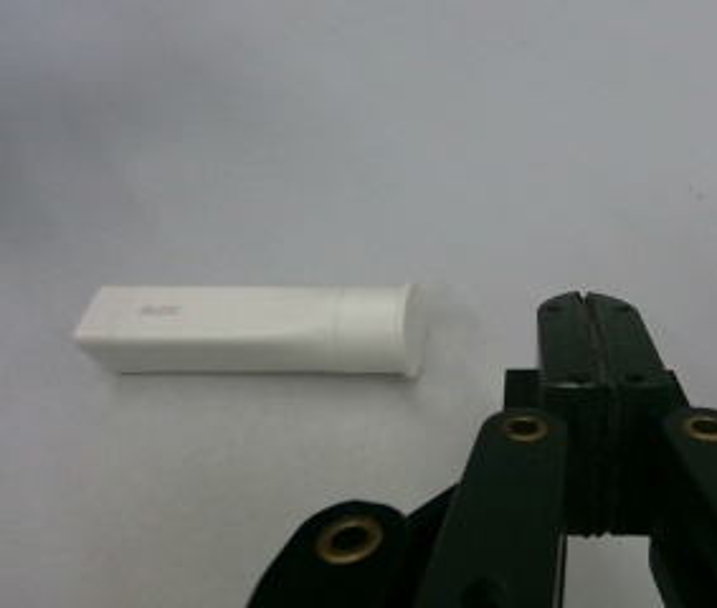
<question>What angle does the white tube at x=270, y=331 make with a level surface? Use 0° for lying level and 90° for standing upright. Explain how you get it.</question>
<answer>Ends: right x=424, y=329; left x=74, y=332
Axis, left to right (right, down, forward): (0.95, -0.01, -0.32)
Up: (-0.23, -0.58, -0.78)
Result: 2 degrees</answer>
